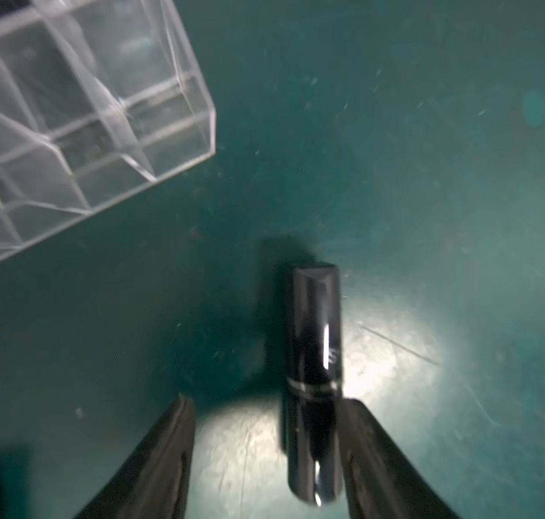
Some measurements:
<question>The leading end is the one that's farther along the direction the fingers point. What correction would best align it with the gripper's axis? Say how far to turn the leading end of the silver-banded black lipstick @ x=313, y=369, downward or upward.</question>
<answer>turn it down by 65 degrees</answer>
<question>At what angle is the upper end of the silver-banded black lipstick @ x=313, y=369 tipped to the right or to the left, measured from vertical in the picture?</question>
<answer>0 degrees</answer>
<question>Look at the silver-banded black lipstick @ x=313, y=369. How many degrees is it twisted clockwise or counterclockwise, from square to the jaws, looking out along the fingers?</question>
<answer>0 degrees</answer>
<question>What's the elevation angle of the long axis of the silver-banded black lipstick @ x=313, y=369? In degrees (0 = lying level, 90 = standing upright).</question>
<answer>2 degrees</answer>
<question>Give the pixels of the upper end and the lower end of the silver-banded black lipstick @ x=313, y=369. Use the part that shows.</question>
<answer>x=312, y=263 and x=314, y=504</answer>
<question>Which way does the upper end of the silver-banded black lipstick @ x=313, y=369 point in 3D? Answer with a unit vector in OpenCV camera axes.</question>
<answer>(-0.01, -1.00, -0.05)</answer>
